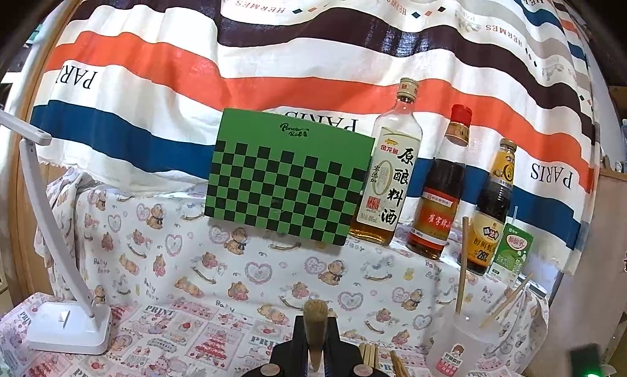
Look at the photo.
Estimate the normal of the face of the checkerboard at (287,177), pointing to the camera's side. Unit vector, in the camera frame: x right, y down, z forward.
(0.00, 0.11, -0.99)
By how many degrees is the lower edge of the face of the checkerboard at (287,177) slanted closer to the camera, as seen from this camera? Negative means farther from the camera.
-4
